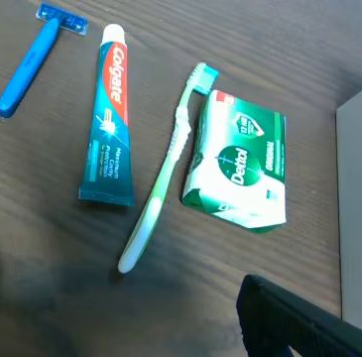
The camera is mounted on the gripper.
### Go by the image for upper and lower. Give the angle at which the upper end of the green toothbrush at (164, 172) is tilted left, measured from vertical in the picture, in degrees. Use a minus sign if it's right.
-18

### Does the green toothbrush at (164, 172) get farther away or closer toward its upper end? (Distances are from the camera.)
farther away

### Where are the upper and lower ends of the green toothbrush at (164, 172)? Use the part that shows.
(200, 62) and (129, 276)

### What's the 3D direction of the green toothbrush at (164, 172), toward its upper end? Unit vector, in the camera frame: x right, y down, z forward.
x=0.22, y=-0.78, z=0.59

